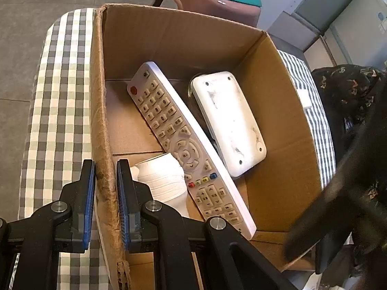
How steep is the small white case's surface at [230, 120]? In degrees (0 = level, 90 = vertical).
2 degrees
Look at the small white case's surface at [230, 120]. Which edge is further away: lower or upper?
upper
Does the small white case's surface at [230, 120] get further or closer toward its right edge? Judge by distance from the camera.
further
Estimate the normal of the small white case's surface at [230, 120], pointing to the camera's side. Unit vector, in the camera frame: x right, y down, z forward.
[0.45, -0.26, -0.85]
